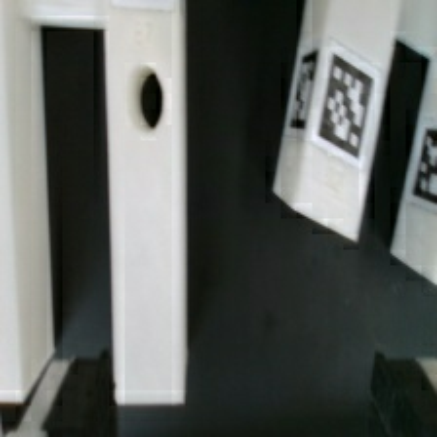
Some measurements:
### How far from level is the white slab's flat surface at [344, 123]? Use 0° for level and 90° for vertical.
2°

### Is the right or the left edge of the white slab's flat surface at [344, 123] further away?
Right

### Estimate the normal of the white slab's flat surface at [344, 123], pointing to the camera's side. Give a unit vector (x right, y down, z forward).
[0.08, 0.16, -0.98]

